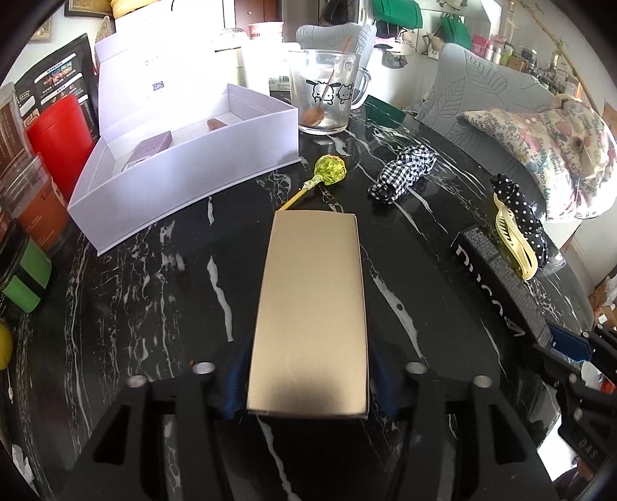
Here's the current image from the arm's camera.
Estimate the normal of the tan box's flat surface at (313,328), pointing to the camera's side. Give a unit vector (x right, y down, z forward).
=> [0.05, -0.60, -0.80]
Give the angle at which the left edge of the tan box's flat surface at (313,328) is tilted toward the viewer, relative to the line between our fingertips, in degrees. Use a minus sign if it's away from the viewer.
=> 2
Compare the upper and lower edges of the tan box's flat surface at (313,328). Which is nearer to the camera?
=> the lower edge
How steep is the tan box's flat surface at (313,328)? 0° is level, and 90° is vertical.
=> 3 degrees
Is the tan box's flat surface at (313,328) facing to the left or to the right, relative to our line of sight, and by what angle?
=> to the right by 4 degrees
